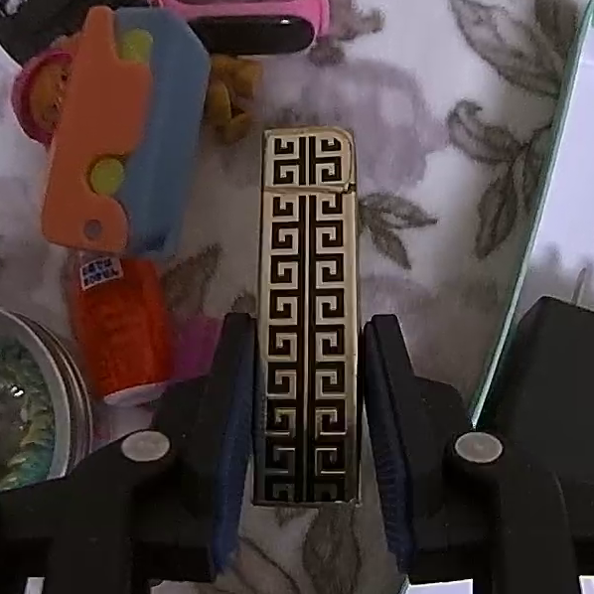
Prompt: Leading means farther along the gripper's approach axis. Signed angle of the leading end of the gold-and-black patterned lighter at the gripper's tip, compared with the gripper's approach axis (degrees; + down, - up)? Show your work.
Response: Ends: upper (316, 127); lower (303, 504)
Axis, lower to upper (right, down, forward): (0.04, -0.95, 0.30)
Fingers: (0.01, -0.45, 0.89)
Result: -46

